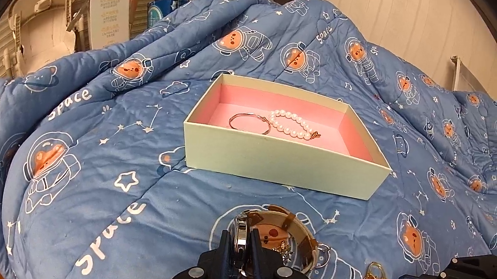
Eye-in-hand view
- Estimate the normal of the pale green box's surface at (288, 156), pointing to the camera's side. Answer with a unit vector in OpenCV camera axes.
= (-0.09, 0.55, -0.83)
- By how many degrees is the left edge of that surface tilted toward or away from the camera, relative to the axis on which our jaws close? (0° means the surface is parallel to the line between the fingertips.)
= away by 7 degrees
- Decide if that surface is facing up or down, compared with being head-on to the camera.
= down
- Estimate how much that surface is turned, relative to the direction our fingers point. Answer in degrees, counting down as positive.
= 32
